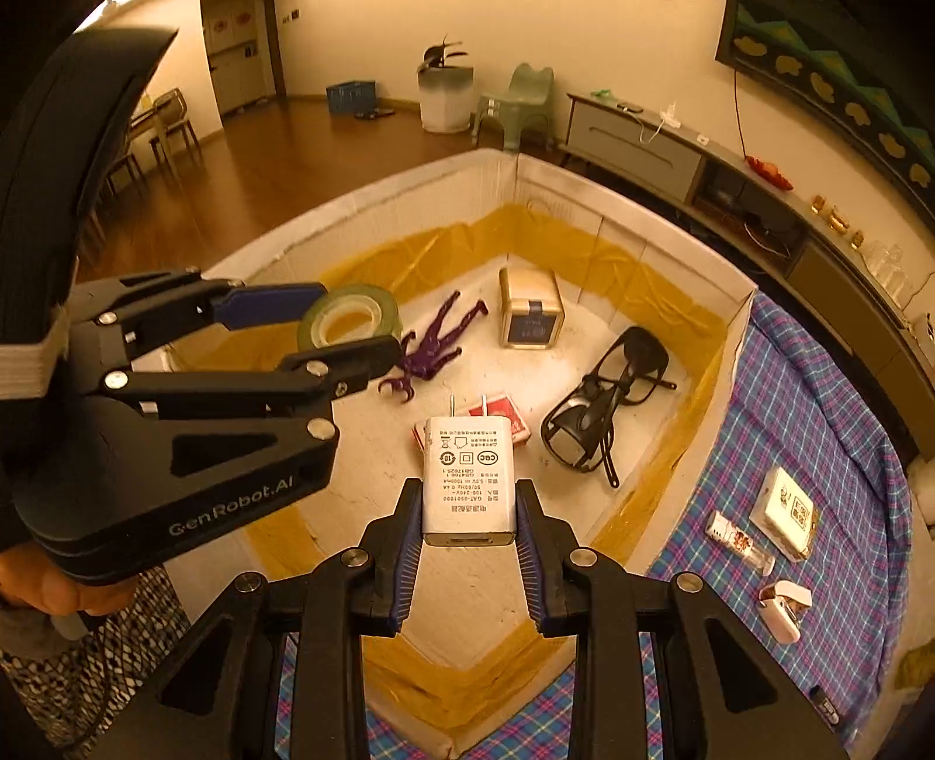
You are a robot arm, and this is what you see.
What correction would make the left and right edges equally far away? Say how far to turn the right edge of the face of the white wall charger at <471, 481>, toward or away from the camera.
turn it away from the camera by 1°
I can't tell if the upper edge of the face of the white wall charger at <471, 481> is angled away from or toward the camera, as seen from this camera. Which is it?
away
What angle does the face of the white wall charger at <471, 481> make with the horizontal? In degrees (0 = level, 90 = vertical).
3°
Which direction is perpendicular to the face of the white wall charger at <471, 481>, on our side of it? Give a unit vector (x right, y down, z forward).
[-0.03, -0.56, -0.83]
